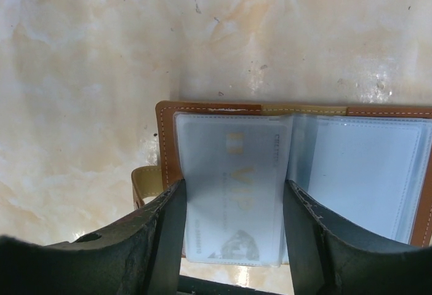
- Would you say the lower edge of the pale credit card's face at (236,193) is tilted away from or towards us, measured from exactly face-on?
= Away.
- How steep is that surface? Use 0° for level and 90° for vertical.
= 3°.
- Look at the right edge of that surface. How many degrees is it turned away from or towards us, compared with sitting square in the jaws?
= Towards by 6°.
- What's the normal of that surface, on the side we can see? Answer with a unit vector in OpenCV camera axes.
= x=-0.19, y=0.29, z=-0.94
